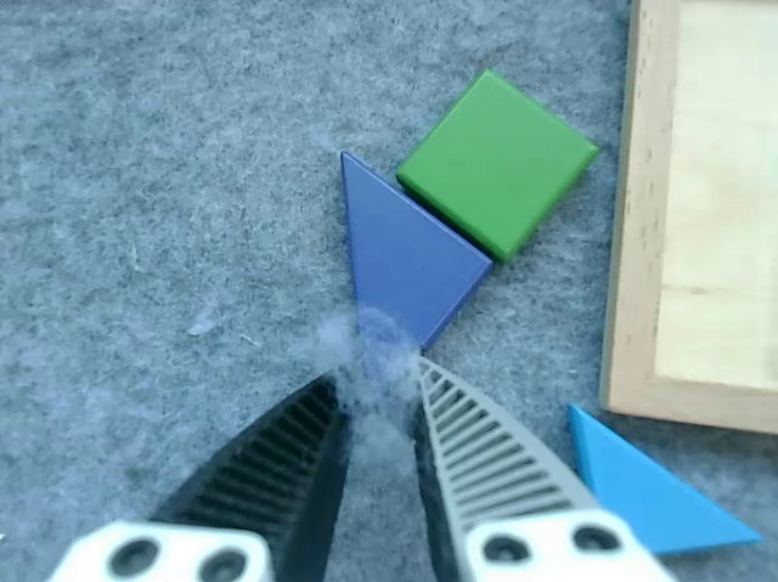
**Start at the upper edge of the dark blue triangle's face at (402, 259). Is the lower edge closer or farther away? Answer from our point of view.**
Closer

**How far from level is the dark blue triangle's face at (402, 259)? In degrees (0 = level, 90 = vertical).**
1°

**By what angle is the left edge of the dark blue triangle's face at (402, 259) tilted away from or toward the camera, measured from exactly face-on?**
4° away

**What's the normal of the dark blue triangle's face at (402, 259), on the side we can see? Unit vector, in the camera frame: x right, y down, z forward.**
x=-0.09, y=-0.12, z=-0.99

